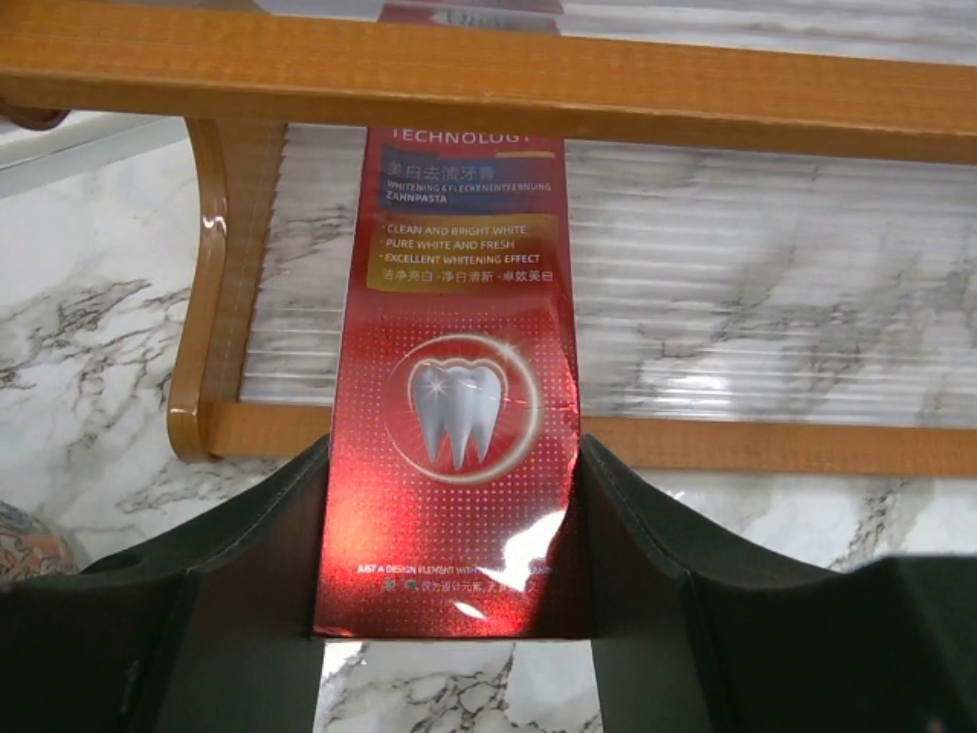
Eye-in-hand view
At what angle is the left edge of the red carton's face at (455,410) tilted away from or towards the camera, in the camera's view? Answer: 2 deg towards
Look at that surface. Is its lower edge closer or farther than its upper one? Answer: Closer
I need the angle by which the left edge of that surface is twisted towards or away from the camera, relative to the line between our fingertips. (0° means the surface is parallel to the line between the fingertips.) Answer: 5 deg towards
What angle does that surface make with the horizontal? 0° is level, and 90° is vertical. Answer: 3 deg
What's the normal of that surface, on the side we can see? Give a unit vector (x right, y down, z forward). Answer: [0.08, -0.40, -0.91]
